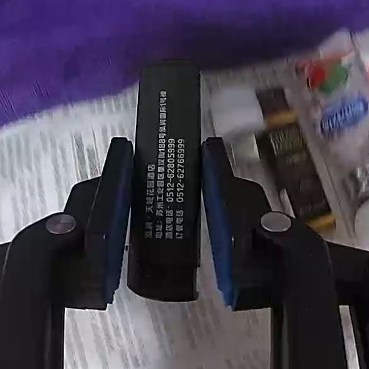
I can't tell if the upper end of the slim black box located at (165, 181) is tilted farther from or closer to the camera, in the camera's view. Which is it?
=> farther
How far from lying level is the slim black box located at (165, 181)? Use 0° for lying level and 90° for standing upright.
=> 1°
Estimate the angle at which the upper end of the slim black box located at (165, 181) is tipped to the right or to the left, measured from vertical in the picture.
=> right by 4°
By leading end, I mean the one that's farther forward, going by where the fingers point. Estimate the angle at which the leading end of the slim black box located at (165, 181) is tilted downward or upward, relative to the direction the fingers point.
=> up by 43°
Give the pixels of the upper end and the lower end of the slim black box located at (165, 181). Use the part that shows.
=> (174, 61) and (156, 300)
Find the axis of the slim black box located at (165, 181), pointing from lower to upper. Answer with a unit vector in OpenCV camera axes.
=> x=0.05, y=-0.98, z=0.21
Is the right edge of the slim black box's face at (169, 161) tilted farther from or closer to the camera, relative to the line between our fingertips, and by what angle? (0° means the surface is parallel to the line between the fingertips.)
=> closer by 1°
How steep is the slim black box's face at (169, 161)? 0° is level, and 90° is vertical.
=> 9°
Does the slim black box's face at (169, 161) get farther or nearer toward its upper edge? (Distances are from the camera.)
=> farther
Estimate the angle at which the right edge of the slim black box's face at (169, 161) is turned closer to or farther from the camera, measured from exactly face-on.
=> farther by 1°
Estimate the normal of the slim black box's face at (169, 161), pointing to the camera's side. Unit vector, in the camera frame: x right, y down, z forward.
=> x=0.05, y=-0.22, z=-0.98
